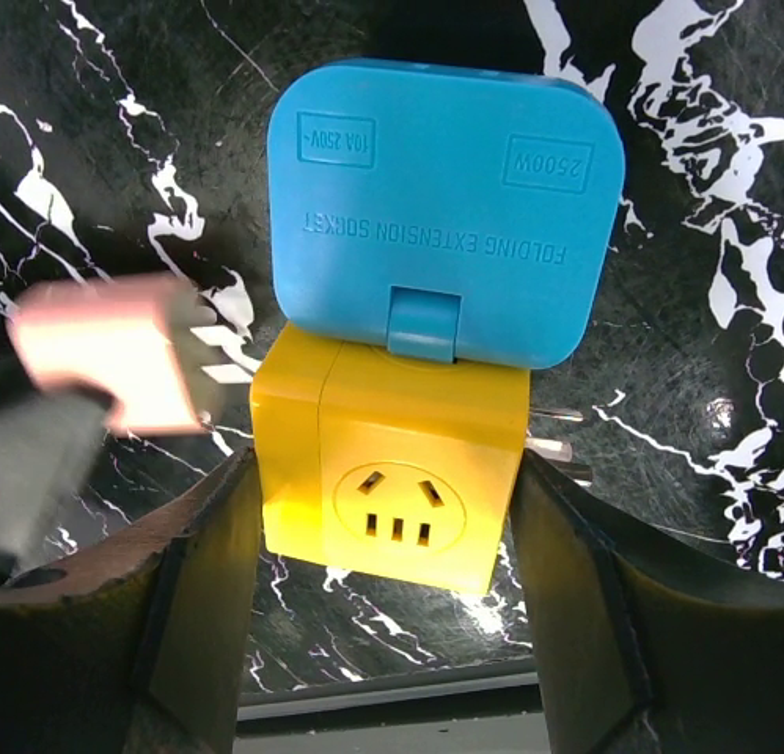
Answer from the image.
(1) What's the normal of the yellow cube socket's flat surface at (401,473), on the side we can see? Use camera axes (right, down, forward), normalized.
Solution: x=-0.19, y=0.54, z=-0.82
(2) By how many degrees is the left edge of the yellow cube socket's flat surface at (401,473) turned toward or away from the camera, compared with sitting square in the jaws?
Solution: 10° away
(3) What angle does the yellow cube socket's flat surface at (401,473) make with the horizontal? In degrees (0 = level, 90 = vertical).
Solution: 3°
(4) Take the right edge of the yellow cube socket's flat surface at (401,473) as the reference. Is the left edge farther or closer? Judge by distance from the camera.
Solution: farther
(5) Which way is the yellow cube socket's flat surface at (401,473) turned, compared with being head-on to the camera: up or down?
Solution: down
